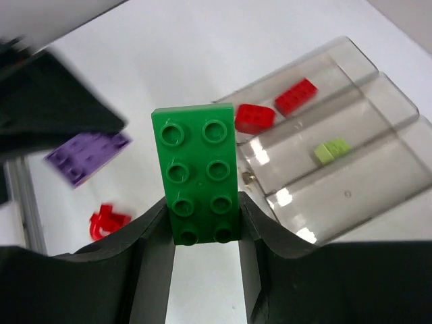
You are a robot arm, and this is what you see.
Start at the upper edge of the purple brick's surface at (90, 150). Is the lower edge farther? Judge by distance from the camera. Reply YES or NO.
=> NO
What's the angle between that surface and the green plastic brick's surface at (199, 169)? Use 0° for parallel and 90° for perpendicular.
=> 46°
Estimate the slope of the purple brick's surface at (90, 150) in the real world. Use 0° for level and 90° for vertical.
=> 41°
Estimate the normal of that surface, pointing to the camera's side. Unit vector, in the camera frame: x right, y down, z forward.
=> x=0.50, y=-0.27, z=-0.82
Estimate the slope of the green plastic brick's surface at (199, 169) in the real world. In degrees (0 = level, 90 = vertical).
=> 43°
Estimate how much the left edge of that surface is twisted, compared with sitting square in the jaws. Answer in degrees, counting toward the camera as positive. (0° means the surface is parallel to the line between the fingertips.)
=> 2
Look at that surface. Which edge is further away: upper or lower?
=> lower
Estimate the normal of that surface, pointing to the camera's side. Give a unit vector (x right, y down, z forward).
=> x=0.03, y=0.35, z=-0.94
